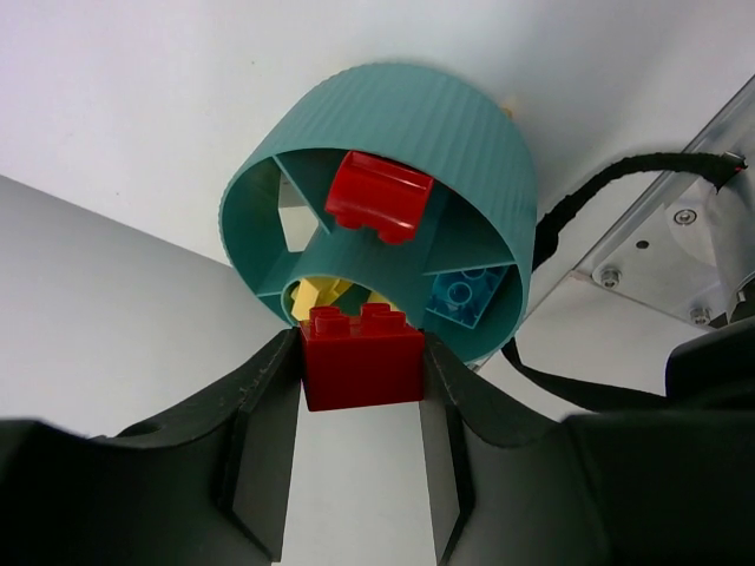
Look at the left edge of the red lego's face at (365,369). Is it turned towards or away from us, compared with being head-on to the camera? towards
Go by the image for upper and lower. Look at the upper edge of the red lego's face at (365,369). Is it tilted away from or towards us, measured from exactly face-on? towards
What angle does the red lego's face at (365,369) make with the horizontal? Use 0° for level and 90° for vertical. 49 degrees
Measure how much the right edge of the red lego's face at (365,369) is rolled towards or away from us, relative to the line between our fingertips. 12 degrees away
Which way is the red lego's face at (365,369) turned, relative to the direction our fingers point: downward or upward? up
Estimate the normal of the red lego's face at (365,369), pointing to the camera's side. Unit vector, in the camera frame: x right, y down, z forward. (0.20, 0.17, -0.96)
